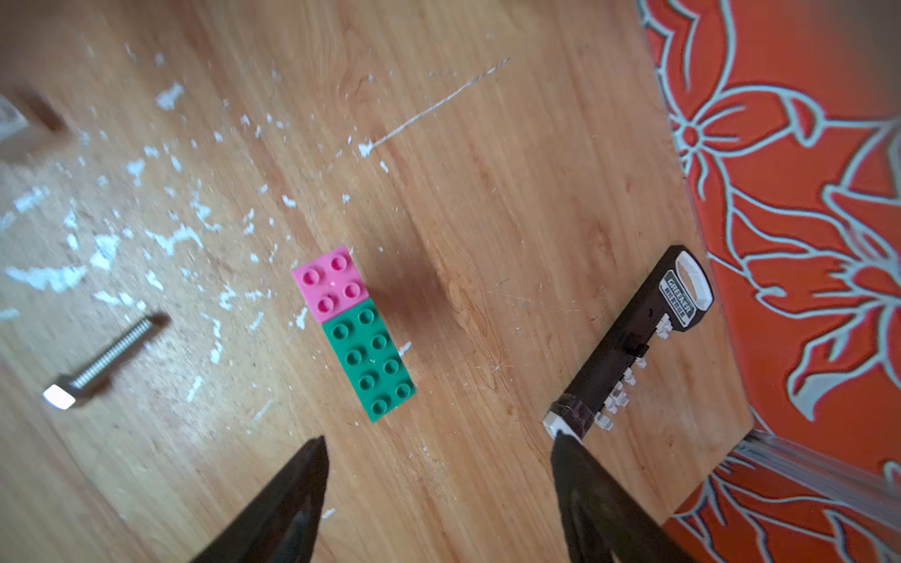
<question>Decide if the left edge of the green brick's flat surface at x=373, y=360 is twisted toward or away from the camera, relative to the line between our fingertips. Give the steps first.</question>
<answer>Normal (right, down, forward): (0.33, 0.07, -0.94)
Line between the fingertips: (1.00, 0.01, 0.02)
Result: Toward the camera.</answer>
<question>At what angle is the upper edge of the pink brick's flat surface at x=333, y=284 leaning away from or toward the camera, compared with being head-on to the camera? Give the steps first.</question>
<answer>Normal (right, down, forward): (0.33, -0.01, -0.94)
Result: 0°.</answer>
